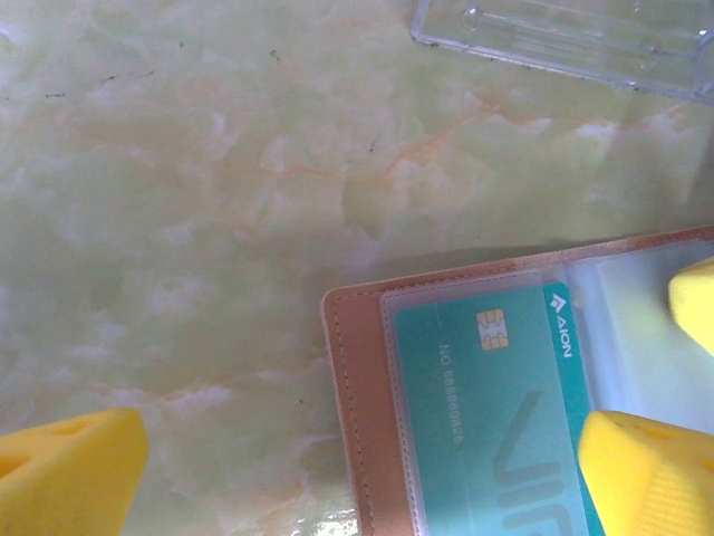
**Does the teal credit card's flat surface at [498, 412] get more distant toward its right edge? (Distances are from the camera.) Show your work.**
Normal (right, down, forward): x=0.08, y=-0.08, z=-0.99
Result: yes

